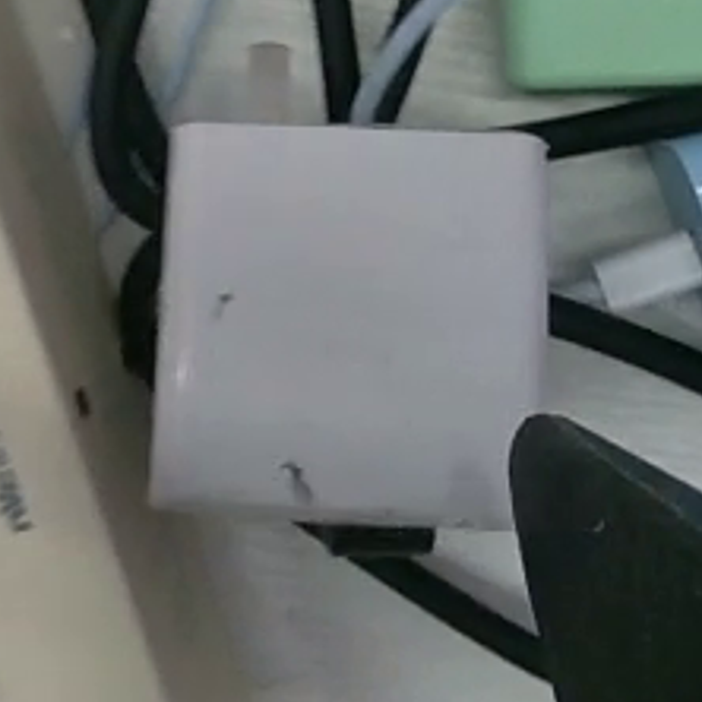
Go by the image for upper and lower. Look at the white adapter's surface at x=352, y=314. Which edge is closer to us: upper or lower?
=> Lower
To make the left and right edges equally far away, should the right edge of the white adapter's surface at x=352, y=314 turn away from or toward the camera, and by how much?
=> Turn it toward the camera by 3 deg
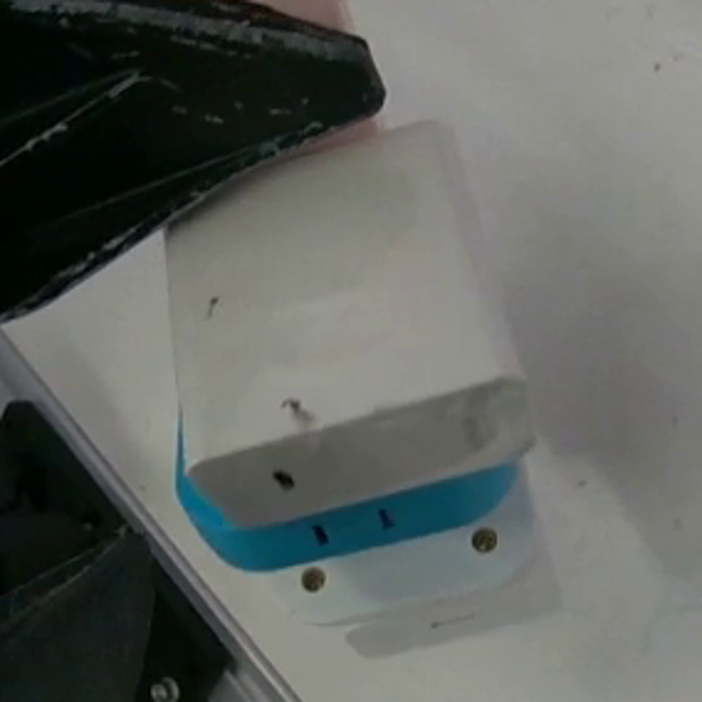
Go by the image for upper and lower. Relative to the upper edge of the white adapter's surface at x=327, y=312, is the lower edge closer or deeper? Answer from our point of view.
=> Closer
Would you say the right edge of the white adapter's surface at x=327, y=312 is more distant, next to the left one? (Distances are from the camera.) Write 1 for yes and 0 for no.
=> 0
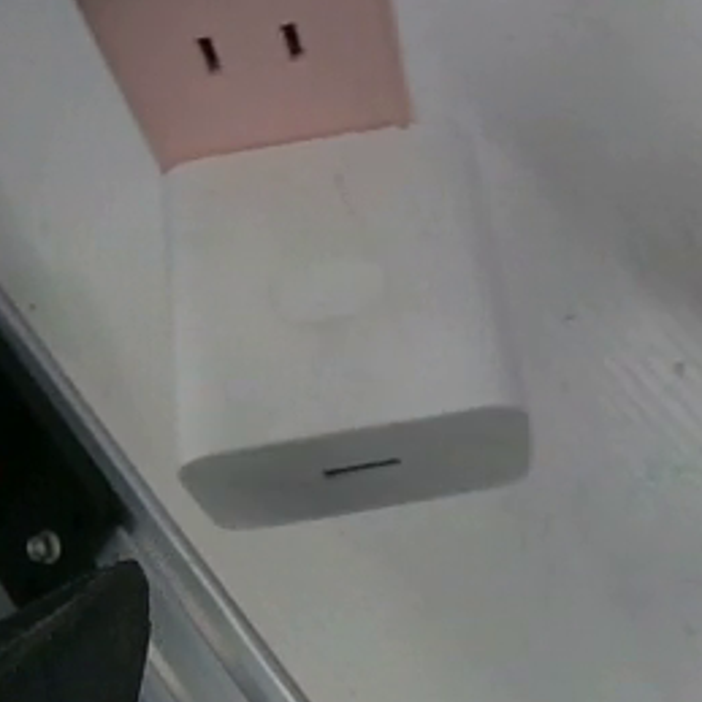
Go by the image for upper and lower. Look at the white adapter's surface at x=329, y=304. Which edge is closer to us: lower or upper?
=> Lower
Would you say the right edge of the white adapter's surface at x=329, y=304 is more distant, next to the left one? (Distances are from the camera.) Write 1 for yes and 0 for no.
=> 0
